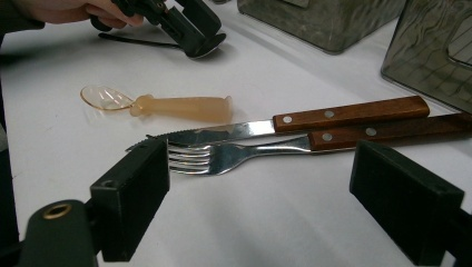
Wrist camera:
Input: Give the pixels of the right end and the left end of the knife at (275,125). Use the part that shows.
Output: (428,104) and (148,143)
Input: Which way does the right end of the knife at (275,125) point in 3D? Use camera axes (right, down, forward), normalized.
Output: (0.98, -0.13, -0.17)
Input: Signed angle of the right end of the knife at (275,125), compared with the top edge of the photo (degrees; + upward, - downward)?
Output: 8
